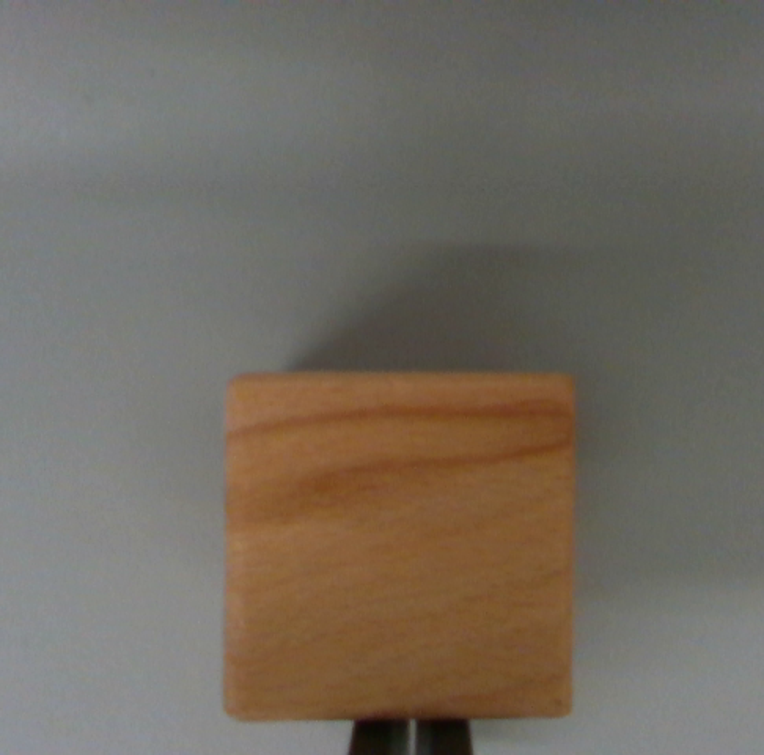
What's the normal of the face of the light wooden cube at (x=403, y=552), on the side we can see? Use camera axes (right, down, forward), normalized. x=-0.03, y=0.01, z=-1.00
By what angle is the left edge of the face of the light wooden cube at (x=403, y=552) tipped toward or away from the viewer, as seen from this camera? Away by 1°.
